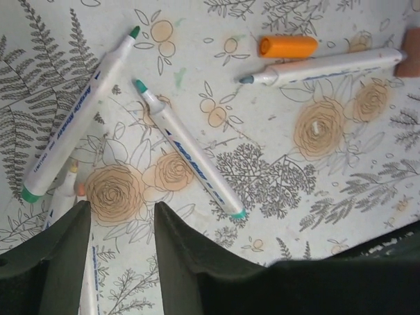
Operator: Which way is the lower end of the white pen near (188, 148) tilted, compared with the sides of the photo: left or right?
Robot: Right
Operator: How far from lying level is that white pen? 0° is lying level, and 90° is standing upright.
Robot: 1 degree
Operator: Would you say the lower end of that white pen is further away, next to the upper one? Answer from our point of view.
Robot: Yep
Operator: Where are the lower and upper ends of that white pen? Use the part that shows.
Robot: (241, 218) and (136, 81)
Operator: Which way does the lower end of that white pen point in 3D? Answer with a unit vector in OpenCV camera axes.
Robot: (0.53, 0.72, 0.45)
